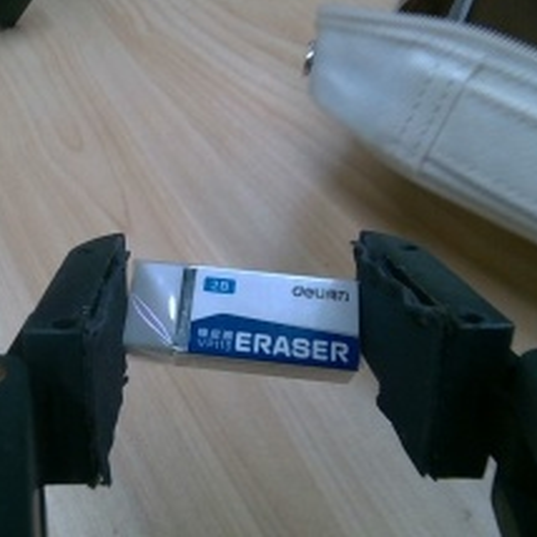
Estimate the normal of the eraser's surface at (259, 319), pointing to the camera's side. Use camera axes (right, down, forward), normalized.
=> x=0.11, y=-0.36, z=-0.93
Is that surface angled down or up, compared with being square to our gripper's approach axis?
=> up
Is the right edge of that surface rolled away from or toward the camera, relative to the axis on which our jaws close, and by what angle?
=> 1 deg toward the camera
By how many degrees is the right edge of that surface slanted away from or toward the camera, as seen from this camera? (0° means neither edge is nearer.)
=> 6 deg away from the camera
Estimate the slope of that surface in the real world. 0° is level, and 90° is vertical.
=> 11 deg
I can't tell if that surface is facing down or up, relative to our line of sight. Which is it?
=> up
